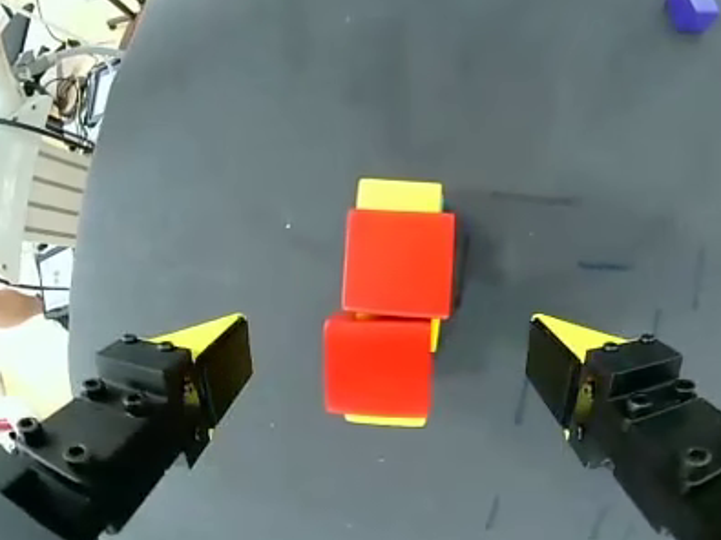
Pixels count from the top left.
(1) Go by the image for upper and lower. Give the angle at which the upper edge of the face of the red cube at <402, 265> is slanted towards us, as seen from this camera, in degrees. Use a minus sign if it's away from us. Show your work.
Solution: Normal (right, down, forward): (-0.22, 0.01, -0.98)
Result: 0
